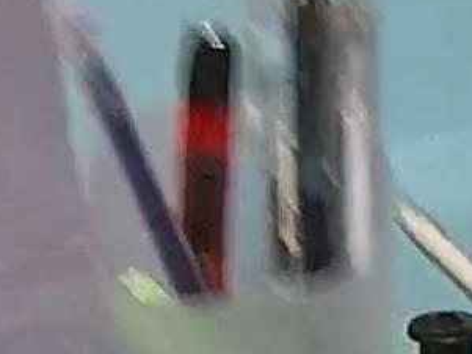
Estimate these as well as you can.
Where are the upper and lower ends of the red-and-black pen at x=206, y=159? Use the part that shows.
x=209, y=24 and x=206, y=293

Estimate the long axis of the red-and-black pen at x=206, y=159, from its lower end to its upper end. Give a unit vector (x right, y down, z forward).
x=0.01, y=-0.99, z=-0.17

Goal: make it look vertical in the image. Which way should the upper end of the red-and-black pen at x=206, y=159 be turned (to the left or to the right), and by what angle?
Turn it 1° to the left

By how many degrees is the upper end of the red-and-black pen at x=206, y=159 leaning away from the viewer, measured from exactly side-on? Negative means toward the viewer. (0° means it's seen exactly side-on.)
-9

